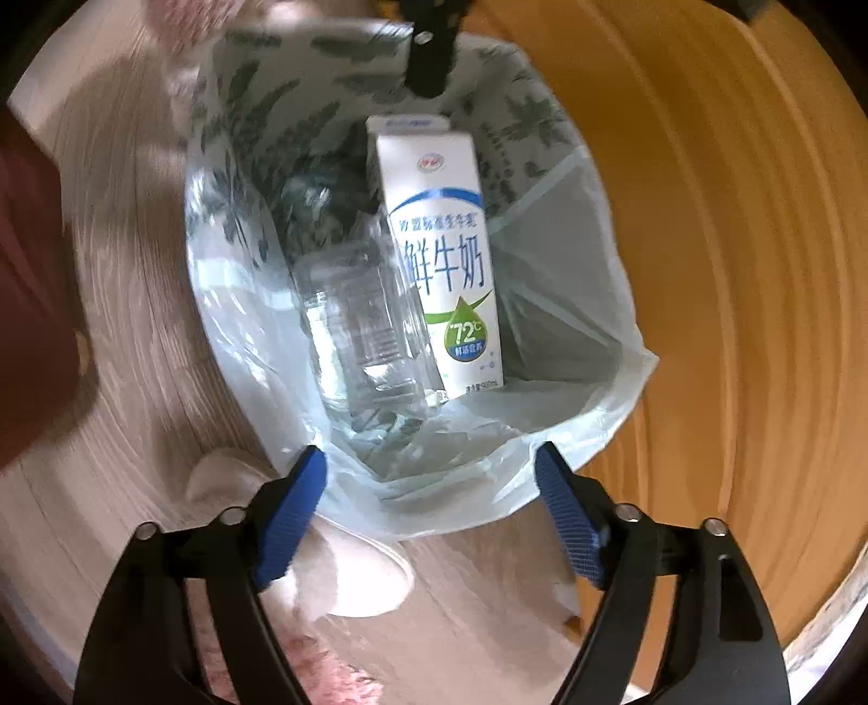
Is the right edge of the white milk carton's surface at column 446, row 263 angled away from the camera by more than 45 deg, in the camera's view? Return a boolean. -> false
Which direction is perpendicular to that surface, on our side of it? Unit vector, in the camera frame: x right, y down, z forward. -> (0.40, 0.14, -0.90)
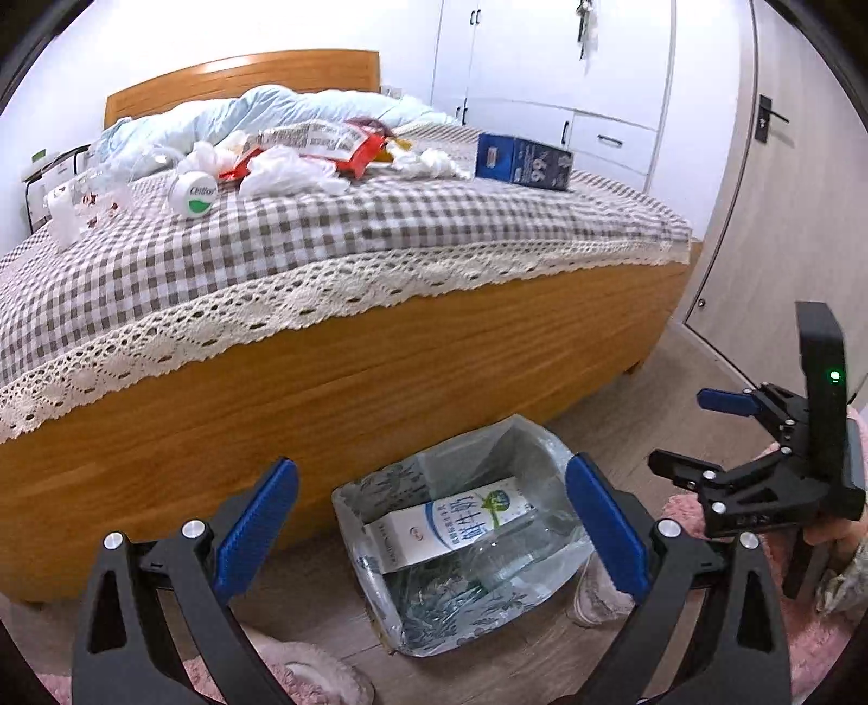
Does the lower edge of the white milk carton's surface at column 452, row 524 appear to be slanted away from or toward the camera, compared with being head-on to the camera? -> toward
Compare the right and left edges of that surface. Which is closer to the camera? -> left
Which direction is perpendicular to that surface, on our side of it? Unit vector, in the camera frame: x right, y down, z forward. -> (0.24, -0.74, -0.63)
